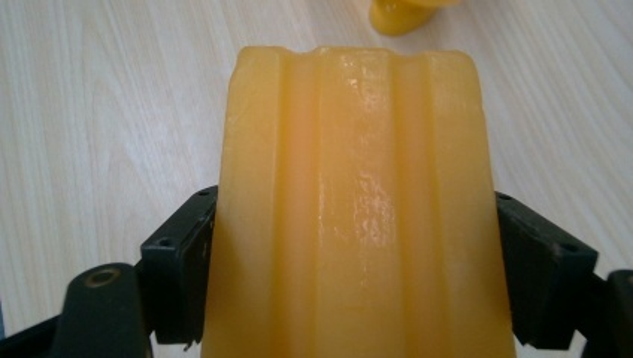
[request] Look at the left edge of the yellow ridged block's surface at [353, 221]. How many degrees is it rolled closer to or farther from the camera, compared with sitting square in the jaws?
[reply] 0 degrees.
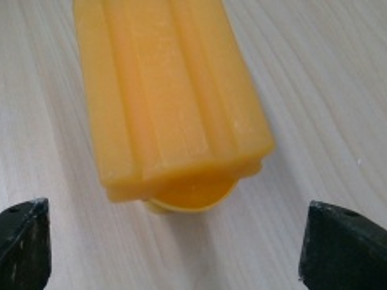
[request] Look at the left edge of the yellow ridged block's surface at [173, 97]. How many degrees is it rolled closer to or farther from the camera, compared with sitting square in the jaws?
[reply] 5 degrees farther from the camera.
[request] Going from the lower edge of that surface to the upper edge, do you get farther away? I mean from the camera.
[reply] Yes.
